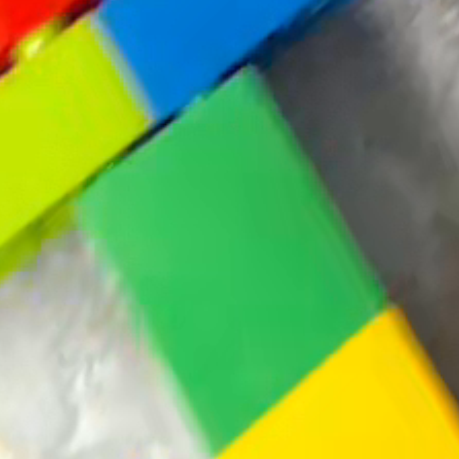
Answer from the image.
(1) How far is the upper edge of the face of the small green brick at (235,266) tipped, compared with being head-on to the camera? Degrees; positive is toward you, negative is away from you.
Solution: -2
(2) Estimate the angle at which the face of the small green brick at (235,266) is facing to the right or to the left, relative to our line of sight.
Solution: 1 degree to the right
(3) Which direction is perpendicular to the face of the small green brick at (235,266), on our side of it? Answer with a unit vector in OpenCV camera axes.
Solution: [0.01, -0.06, -1.00]
